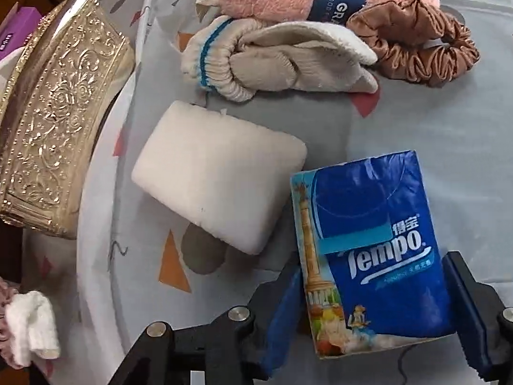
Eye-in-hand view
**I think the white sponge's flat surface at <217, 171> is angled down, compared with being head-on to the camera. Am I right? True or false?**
false

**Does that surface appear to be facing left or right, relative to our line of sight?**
left

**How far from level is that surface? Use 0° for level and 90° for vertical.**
2°

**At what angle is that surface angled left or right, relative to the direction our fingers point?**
2° left

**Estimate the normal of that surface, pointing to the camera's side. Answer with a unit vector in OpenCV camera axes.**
(-0.40, -0.26, -0.88)

